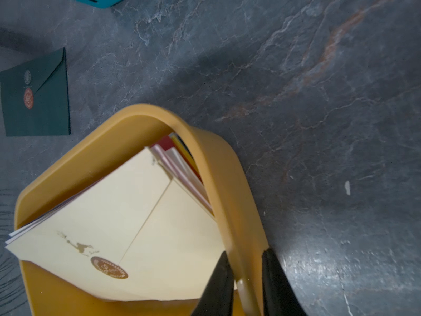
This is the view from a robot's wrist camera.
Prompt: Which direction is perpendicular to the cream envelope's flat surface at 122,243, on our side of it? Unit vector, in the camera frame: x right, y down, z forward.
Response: [-0.33, 0.48, -0.81]

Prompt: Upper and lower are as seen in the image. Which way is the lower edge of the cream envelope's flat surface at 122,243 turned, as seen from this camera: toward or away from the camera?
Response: Away.

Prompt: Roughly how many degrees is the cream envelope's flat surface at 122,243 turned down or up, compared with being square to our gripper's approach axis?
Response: Down by 3°.

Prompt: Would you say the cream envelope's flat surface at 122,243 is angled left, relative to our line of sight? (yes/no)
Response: Yes.

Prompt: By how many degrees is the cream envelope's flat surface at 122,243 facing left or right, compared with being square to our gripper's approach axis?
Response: Left by 9°.

